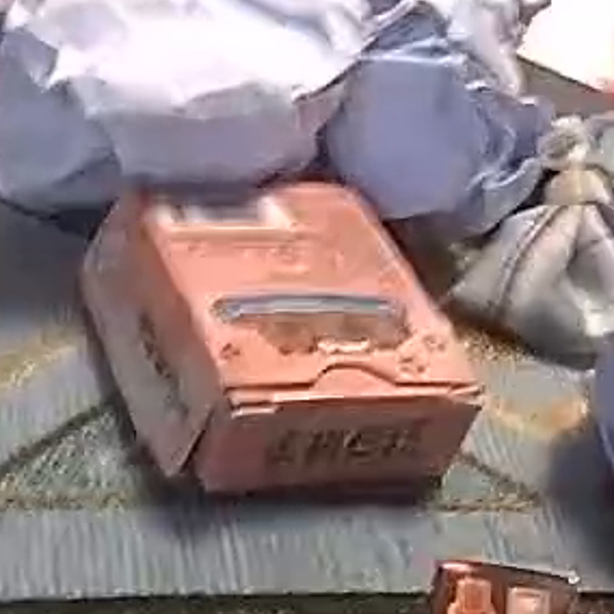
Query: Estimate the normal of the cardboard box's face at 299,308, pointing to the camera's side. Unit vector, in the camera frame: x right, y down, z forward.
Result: [0.24, -0.79, -0.56]
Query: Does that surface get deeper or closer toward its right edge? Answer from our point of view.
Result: deeper
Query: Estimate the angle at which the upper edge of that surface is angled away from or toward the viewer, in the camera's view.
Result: away from the viewer by 55 degrees
